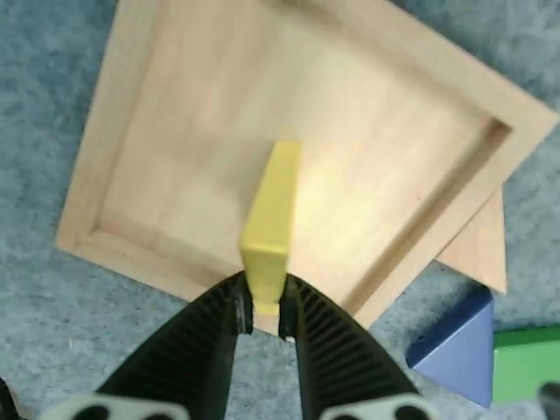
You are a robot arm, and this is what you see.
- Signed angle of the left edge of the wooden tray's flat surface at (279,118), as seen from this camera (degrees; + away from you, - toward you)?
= 2
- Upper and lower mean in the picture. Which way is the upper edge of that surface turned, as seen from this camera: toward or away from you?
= toward me
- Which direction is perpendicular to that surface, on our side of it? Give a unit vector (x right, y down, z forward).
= x=-0.03, y=0.50, z=-0.87
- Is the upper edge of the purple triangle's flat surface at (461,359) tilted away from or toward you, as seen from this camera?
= toward me
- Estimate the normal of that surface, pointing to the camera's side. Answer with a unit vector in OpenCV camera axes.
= x=-0.06, y=0.47, z=-0.88
